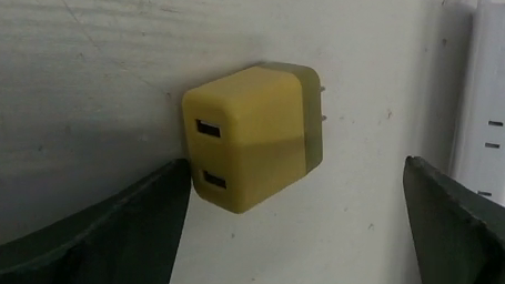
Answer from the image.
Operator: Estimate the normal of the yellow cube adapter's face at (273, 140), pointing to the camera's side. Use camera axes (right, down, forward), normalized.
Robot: (0.70, 0.20, -0.68)
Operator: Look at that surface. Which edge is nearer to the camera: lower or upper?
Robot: Upper.
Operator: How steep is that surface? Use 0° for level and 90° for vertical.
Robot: 6 degrees.
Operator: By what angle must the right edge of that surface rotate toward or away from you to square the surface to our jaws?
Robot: Turn it 53 degrees toward me.
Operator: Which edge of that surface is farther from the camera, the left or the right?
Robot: Right.
